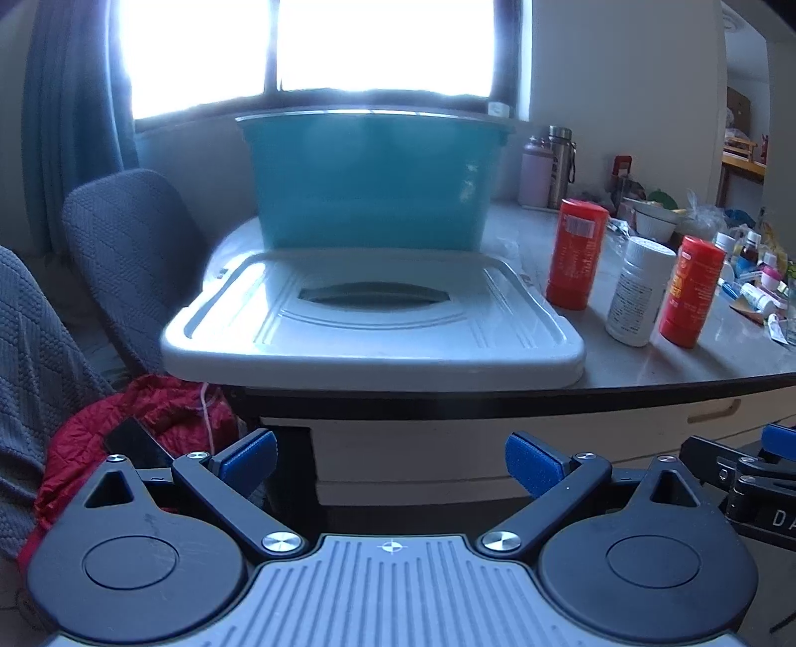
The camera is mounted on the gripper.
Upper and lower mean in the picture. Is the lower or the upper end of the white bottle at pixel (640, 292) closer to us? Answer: upper
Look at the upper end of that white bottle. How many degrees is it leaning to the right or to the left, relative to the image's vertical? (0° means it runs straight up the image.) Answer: 18° right
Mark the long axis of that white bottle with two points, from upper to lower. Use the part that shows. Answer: (654, 242) and (622, 342)
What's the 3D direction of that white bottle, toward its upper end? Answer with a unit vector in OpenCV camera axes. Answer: [0.08, -0.88, -0.46]
